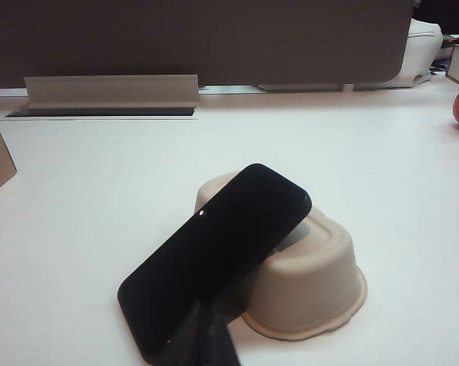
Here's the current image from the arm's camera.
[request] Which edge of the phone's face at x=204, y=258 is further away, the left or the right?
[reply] left
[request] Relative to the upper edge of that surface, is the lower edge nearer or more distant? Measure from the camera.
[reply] nearer
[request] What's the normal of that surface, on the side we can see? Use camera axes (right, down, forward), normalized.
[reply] x=-0.33, y=-0.65, z=-0.69
